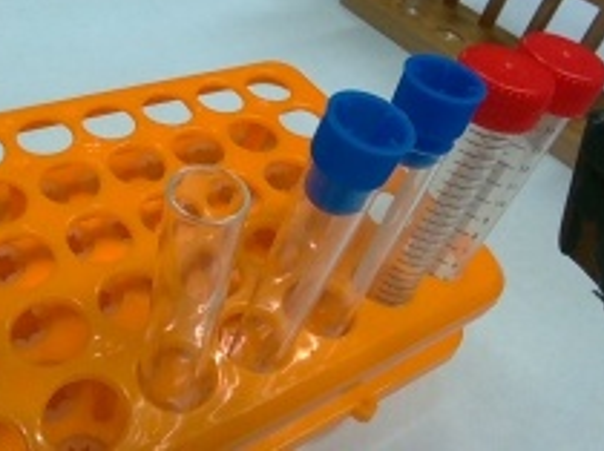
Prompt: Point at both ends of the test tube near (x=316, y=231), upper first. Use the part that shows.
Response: (x=382, y=99) and (x=247, y=368)

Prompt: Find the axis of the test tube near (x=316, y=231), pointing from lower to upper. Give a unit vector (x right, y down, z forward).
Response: [0.30, -0.62, -0.73]

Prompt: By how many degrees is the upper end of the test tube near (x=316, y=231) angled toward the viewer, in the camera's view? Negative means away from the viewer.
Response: 50

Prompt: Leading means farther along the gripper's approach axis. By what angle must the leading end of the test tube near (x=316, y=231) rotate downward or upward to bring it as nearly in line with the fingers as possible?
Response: Turn it up by 67°.

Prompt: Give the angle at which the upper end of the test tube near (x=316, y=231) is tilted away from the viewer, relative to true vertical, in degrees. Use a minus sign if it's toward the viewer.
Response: -2

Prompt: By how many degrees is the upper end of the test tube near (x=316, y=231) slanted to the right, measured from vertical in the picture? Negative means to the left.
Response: 27

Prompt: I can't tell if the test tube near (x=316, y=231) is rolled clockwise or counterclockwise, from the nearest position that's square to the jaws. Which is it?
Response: CW.

